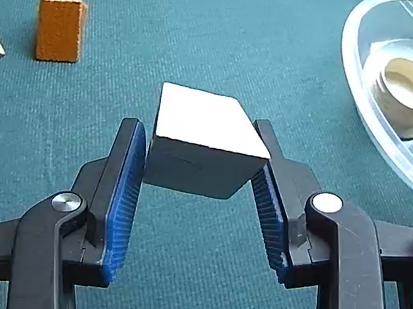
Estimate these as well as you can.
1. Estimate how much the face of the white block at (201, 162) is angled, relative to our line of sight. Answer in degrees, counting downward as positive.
59
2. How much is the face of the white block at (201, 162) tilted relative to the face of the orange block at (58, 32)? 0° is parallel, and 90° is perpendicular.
44°.
